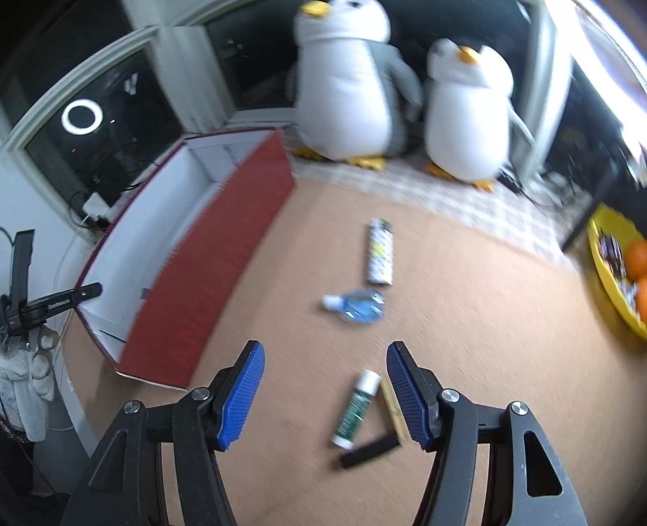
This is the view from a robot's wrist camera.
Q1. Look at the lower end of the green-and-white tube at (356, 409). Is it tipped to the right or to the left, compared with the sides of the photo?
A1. Left.

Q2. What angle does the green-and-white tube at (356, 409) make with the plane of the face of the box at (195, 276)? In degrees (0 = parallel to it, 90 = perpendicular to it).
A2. 5°.

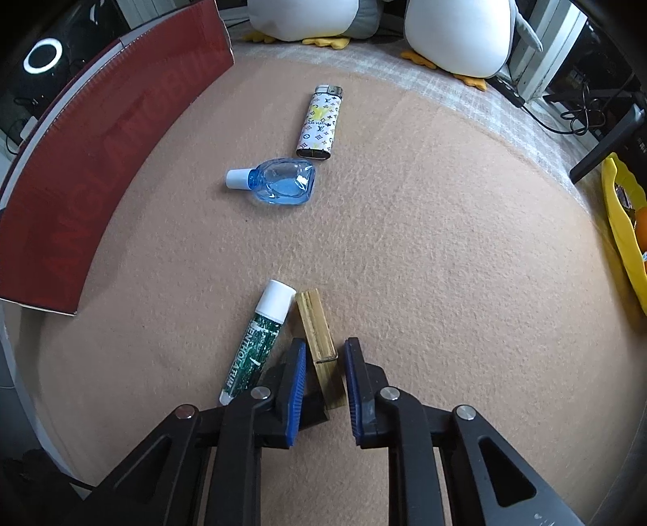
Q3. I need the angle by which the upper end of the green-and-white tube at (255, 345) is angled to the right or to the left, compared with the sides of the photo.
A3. 26° right.

